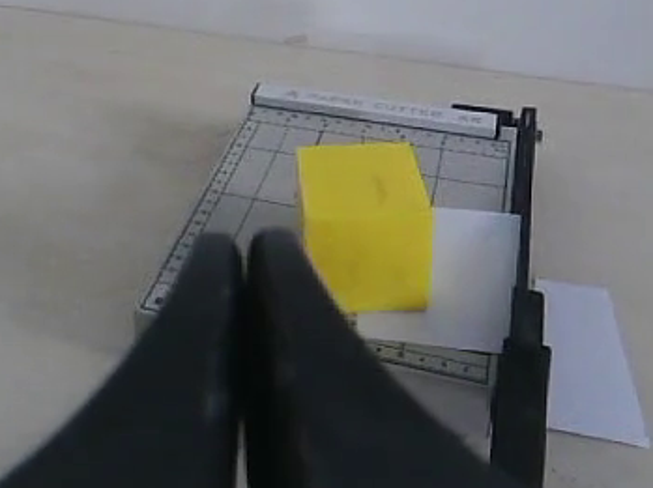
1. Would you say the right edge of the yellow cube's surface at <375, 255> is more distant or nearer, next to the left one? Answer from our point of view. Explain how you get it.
Normal (right, down, forward): (0.11, 0.62, -0.77)
Result: more distant
